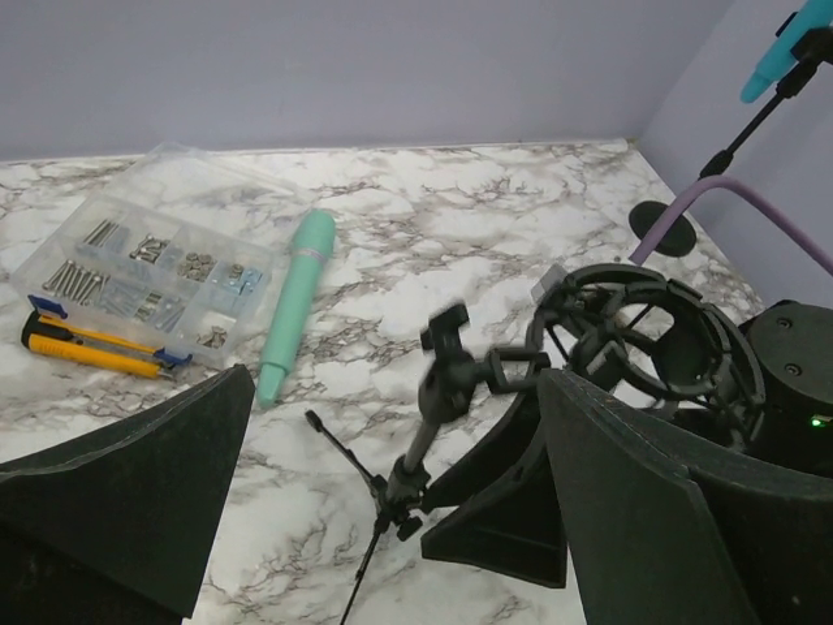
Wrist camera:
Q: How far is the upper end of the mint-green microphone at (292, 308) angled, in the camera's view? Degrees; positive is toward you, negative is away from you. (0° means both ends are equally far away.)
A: -32
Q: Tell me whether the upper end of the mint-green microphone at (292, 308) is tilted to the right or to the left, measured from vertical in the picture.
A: right
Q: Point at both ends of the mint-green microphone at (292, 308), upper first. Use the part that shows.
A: (322, 211) and (263, 407)
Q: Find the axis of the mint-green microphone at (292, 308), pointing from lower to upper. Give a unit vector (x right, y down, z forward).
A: x=0.12, y=-0.83, z=0.55
